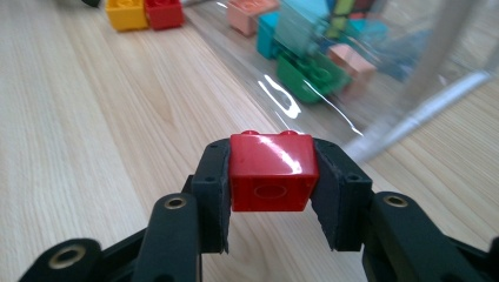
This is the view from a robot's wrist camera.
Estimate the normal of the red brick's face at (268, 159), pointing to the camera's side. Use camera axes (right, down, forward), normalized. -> (0.04, -0.65, -0.76)
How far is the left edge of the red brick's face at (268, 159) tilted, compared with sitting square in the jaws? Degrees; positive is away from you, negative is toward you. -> -2
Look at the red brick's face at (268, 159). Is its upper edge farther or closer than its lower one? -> farther
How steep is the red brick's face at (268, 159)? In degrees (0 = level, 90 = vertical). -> 5 deg
